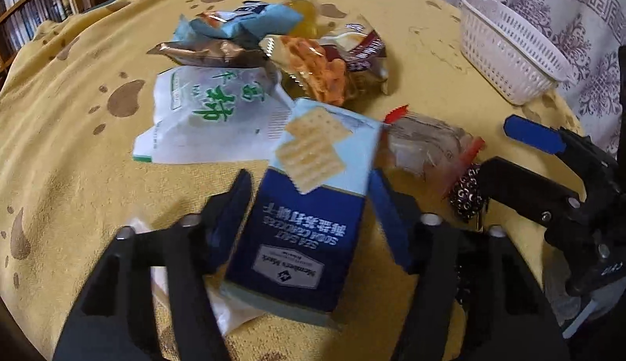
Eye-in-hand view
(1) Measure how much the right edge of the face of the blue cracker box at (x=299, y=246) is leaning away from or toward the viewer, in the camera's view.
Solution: 1 degree away from the viewer
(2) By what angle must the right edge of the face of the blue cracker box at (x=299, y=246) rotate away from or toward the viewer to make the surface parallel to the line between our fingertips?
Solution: turn it 3 degrees toward the viewer
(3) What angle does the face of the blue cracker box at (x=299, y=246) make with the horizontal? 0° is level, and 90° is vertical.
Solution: 6 degrees
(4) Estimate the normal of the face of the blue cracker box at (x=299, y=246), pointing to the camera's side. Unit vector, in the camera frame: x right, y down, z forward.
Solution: (0.08, -0.32, -0.94)
